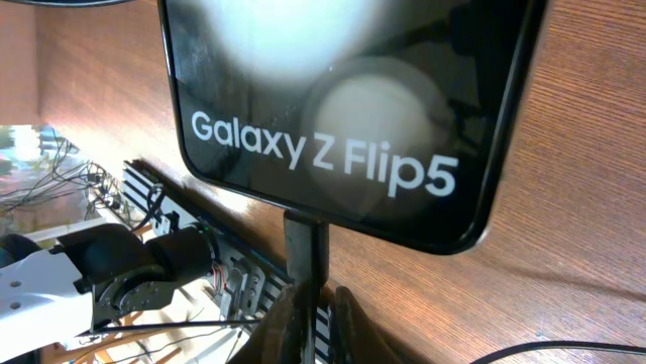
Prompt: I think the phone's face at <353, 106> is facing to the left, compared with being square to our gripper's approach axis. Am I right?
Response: yes

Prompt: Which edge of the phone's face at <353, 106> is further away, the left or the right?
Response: the left edge

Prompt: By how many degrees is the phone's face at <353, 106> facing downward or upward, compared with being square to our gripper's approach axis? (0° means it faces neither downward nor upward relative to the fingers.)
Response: upward by 5°

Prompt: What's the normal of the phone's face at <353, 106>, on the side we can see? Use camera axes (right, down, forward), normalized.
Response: [-0.47, 0.29, -0.83]

